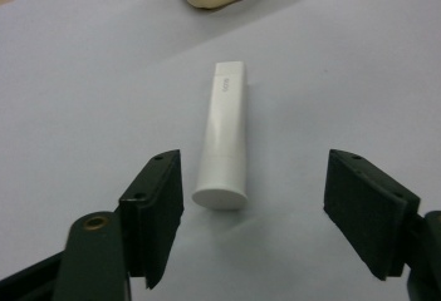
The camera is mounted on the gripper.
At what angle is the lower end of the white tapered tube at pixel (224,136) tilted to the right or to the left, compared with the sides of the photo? 4 degrees to the left.
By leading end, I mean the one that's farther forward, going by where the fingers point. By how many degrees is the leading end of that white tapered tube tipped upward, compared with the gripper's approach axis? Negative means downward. 41
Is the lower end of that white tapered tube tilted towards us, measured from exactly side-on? Yes.
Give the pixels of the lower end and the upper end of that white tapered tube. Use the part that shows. (220,209) and (229,61)
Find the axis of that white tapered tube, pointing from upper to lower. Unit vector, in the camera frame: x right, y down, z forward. [-0.06, 0.85, -0.52]
